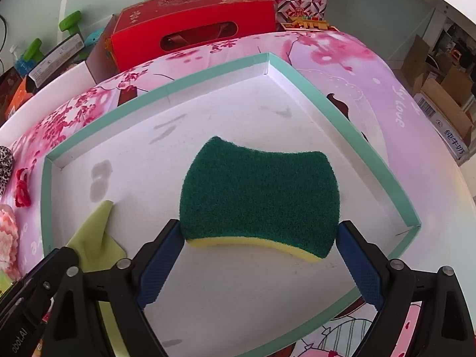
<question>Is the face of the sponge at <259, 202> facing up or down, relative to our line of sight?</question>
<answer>up</answer>
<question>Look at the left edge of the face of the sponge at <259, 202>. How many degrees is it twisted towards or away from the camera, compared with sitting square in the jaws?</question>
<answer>towards the camera by 2°</answer>
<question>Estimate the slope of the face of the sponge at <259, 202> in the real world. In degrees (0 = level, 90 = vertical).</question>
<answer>5°</answer>
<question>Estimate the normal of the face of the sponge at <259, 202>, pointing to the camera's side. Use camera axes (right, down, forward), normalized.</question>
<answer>[-0.05, -0.49, -0.87]</answer>
